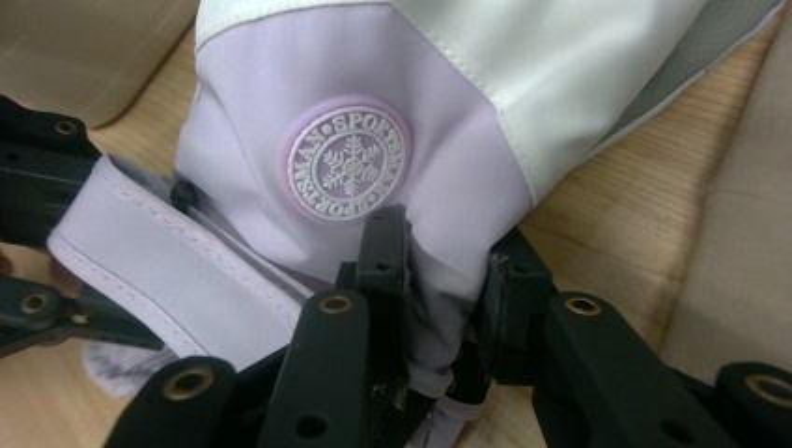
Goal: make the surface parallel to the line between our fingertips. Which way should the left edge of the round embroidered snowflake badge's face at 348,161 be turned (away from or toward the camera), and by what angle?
Turn it away from the camera by 9 degrees
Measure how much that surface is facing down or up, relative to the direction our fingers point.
Down by 10 degrees
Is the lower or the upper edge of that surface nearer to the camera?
Upper
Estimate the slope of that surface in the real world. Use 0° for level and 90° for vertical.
52 degrees
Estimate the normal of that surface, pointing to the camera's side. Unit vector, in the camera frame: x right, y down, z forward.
(0.16, 0.45, -0.88)
